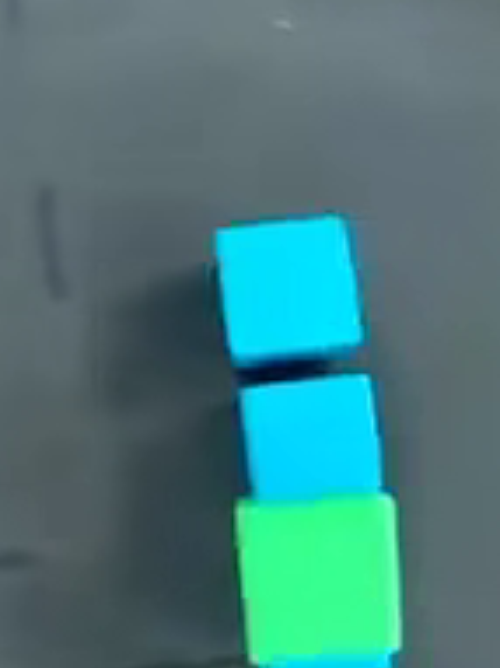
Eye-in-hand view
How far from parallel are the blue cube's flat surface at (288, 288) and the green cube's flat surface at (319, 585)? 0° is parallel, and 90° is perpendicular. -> 1°
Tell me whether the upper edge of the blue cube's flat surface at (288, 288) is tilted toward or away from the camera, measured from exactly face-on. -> away
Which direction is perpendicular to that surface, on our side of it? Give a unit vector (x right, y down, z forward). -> (0.00, -0.14, -0.99)
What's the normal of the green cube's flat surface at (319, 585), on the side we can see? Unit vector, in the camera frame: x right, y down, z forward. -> (0.01, -0.14, -0.99)
